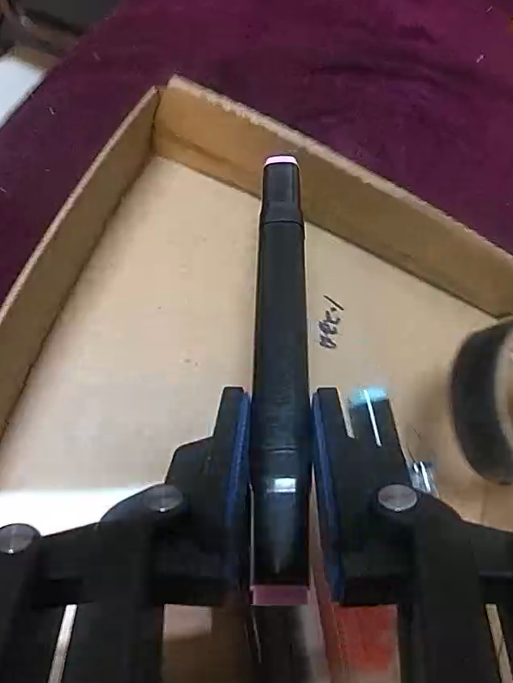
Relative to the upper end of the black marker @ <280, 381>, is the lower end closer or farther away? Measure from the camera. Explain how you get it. Ends: lower <279, 604>; upper <280, 156>
Axis, upper to lower (right, down, forward): [-0.03, 0.90, -0.44]
Result: Closer
